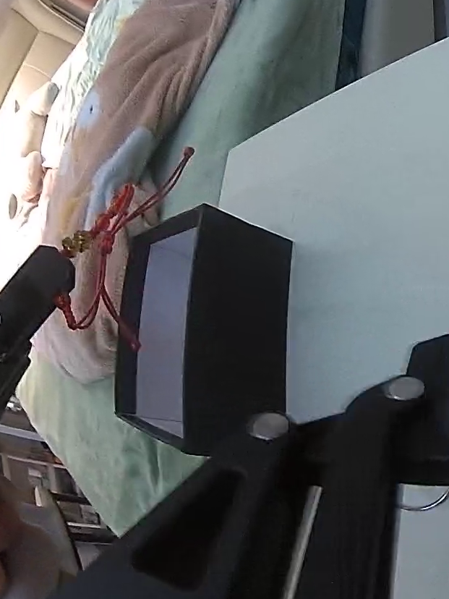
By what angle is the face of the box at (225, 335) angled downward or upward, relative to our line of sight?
0 deg
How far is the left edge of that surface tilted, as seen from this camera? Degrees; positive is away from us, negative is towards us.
-33
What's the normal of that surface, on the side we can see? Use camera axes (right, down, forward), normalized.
(0.54, -0.06, -0.84)
